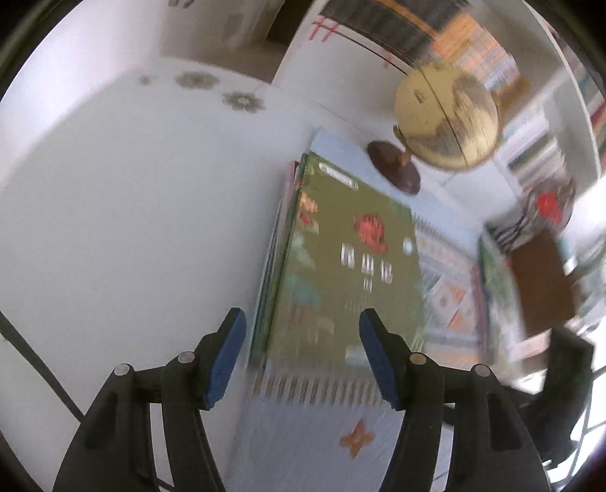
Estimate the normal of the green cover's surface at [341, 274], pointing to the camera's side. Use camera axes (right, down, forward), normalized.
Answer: (0.45, -0.43, -0.78)
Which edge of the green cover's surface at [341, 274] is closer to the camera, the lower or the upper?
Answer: lower
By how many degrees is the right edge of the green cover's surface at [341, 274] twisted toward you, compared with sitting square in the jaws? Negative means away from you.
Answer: -26
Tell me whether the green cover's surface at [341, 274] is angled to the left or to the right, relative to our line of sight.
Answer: right
